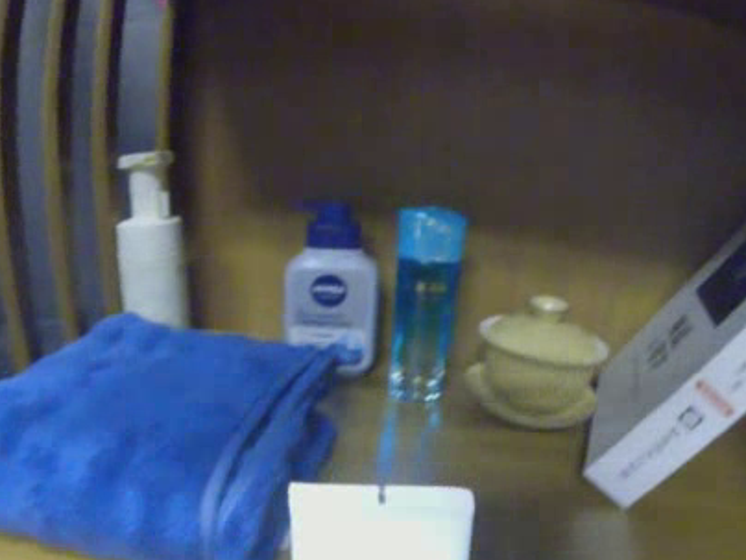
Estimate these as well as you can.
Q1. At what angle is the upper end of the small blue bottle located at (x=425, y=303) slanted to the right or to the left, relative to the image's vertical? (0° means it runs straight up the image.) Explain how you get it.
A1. Ends: upper (x=434, y=208); lower (x=415, y=399)
Result: 6 degrees right

